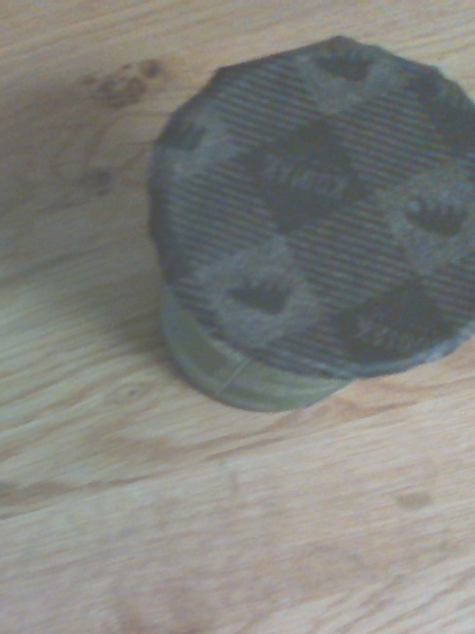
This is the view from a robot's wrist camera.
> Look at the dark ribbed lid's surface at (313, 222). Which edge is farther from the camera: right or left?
the right edge
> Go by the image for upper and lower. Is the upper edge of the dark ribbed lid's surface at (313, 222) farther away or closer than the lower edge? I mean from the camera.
farther away
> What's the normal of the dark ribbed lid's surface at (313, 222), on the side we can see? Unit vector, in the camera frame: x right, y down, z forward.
[0.20, -0.39, -0.90]
